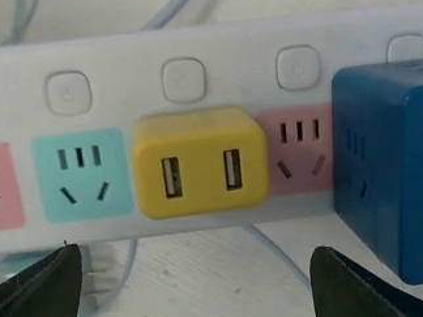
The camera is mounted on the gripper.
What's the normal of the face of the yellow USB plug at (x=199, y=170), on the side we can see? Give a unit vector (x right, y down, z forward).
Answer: x=0.05, y=0.21, z=-0.98
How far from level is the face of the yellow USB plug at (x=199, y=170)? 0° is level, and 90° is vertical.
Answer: 27°
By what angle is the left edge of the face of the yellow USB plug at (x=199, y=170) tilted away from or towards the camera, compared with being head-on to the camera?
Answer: 2° towards the camera
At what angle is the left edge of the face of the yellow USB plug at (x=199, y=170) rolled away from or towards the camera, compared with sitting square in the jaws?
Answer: 2° towards the camera
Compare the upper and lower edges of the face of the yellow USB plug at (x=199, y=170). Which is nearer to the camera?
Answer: the upper edge
